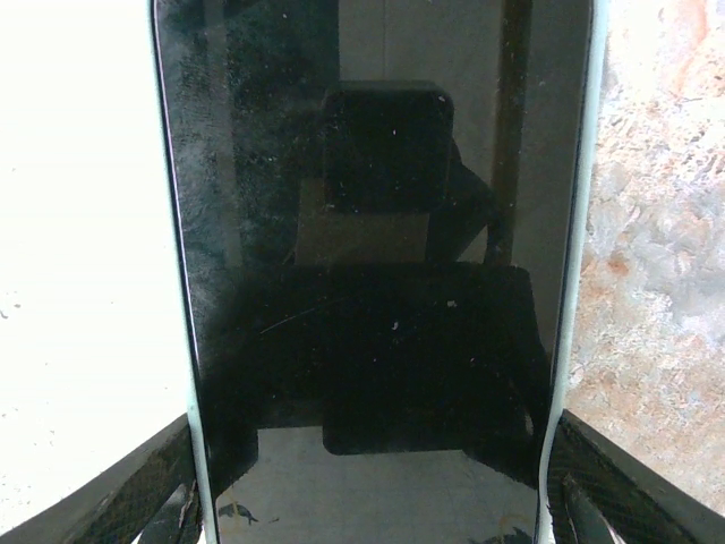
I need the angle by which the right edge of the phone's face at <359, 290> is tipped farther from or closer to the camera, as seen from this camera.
1° farther
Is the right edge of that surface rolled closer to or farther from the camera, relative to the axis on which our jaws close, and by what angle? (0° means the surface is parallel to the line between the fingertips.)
2° farther
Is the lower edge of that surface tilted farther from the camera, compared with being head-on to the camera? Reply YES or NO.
YES
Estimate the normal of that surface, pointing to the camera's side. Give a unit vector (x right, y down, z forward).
(0.02, 0.22, -0.97)
